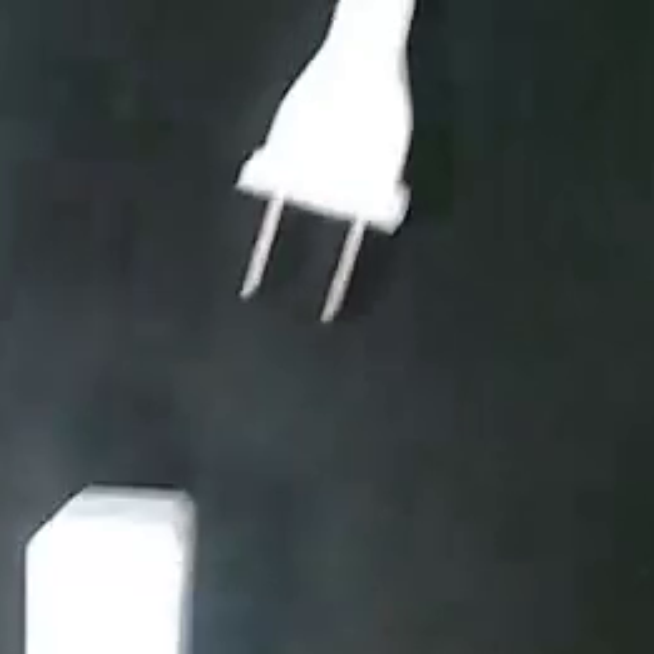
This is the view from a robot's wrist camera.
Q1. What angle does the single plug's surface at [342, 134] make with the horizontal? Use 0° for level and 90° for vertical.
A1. 3 degrees

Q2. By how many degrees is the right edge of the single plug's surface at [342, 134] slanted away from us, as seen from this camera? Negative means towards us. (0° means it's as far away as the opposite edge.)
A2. -2

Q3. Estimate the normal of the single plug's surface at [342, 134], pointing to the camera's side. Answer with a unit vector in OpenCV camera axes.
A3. [-0.05, 0.05, -1.00]

